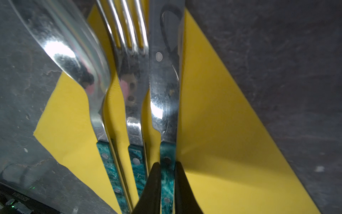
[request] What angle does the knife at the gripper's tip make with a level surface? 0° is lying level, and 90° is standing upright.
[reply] 4 degrees.
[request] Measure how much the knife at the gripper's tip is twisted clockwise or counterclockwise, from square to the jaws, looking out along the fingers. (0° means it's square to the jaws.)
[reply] 1 degree counterclockwise.
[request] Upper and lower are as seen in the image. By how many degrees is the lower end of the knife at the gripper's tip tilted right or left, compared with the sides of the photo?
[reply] 1 degree right.
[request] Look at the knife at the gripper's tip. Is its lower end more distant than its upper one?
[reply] Yes.
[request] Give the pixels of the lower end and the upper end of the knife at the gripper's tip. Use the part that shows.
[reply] x=168, y=213 and x=163, y=0
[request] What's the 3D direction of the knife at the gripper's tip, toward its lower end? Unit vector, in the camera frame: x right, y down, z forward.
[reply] [0.01, 0.92, 0.39]
